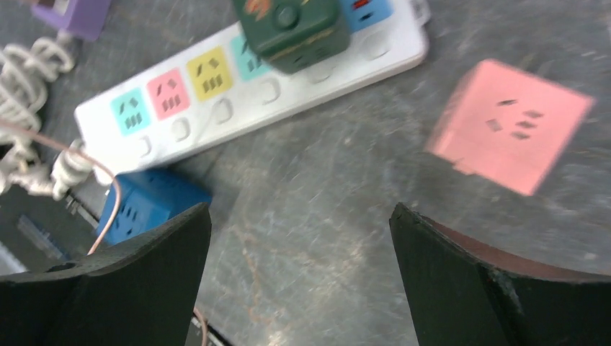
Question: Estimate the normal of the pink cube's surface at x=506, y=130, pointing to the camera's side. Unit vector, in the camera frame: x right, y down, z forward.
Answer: x=-0.26, y=0.08, z=-0.96

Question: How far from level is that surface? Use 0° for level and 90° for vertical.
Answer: 1°

